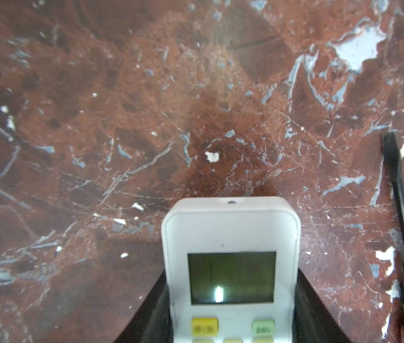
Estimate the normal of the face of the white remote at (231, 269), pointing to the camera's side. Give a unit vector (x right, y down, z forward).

(-0.15, 0.22, -0.96)

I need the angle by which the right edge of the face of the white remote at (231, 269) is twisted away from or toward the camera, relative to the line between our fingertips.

0 degrees

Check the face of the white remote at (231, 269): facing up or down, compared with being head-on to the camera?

Down

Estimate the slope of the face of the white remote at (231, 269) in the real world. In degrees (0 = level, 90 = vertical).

2 degrees

